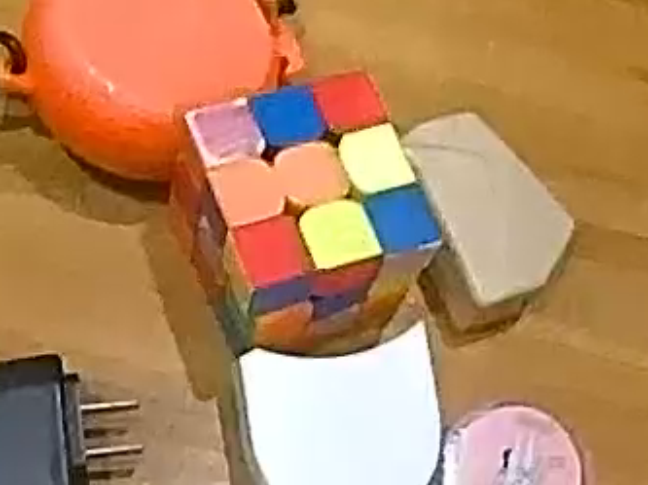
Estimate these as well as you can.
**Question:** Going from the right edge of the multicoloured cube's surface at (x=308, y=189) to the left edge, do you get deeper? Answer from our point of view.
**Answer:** No

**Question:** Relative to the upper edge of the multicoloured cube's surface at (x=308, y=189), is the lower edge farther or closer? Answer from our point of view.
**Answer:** Closer

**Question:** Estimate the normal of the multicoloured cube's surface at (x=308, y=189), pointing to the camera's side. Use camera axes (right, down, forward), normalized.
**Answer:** (0.17, -0.42, -0.89)

